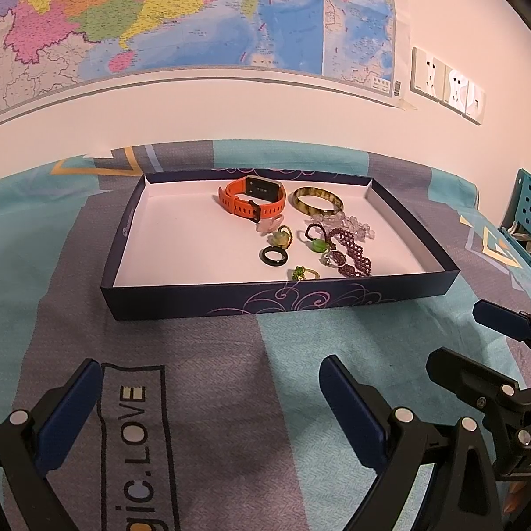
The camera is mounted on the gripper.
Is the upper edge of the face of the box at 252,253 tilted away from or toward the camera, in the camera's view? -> Away
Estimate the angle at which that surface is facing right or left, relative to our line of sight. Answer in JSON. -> {"direction": "right", "degrees": 9}
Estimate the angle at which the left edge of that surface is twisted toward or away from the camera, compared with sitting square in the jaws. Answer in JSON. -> {"direction": "away", "degrees": 2}
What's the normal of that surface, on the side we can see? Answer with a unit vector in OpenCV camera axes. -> (0.13, -0.74, -0.66)
